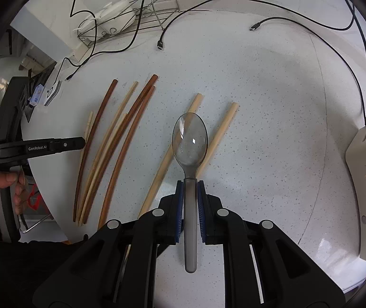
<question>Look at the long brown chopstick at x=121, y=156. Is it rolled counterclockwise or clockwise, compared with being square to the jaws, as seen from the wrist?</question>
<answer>clockwise</answer>
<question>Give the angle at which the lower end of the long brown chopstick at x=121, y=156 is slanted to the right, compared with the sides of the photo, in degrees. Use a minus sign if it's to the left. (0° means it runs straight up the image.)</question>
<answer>-20</answer>
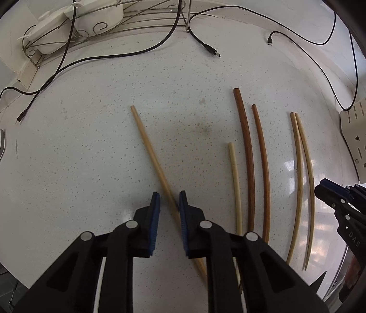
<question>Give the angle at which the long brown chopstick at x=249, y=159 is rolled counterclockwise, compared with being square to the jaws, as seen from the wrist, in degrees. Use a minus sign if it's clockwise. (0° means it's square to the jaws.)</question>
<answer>2</answer>
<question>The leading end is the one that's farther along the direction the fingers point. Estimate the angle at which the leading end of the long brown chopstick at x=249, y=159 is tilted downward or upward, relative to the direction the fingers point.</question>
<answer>66° upward</answer>
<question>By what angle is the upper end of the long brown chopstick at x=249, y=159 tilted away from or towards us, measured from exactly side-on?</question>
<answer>10° away from us</answer>
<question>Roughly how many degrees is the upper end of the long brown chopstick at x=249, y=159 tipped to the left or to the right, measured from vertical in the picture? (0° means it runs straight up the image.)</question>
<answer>6° to the left</answer>
